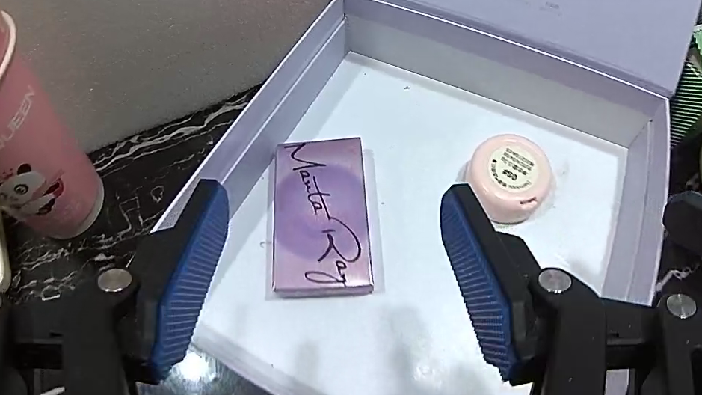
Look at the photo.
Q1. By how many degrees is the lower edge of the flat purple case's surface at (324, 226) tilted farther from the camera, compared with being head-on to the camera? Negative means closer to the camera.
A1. -21

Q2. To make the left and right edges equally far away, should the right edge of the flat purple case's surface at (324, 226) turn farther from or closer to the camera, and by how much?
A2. turn it farther from the camera by 5°

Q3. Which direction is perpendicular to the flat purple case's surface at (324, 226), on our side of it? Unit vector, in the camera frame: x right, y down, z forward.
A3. (-0.02, -0.42, -0.91)

